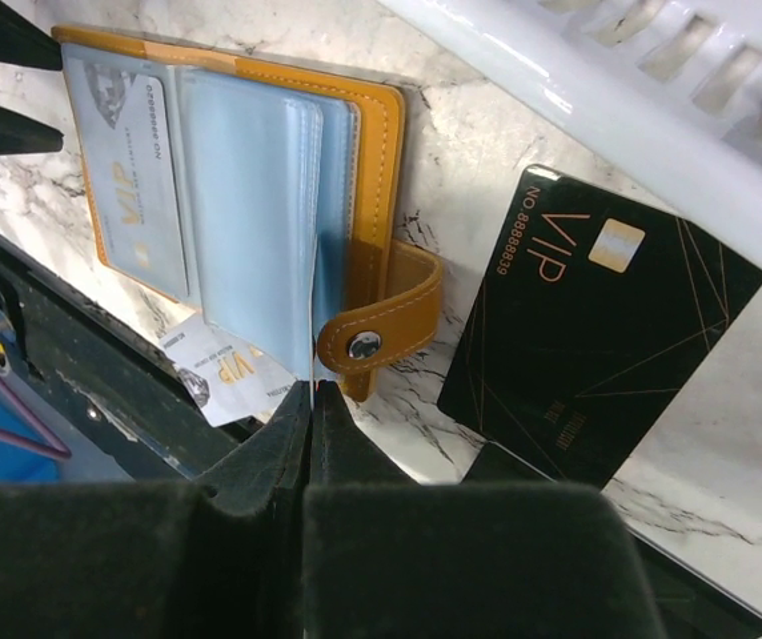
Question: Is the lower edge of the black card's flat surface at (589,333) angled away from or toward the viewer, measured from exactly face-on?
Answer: Away from the viewer

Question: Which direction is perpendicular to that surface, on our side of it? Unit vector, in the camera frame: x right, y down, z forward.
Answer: x=-0.53, y=0.43, z=-0.73

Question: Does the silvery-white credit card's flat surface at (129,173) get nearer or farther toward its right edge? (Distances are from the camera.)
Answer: Nearer

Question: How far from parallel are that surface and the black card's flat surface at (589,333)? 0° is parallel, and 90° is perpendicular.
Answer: 0°

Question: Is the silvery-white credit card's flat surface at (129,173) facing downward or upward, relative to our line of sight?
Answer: Downward

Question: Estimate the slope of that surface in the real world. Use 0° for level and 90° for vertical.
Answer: 0°

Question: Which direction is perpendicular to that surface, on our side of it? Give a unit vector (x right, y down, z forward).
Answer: x=-0.53, y=0.43, z=-0.73

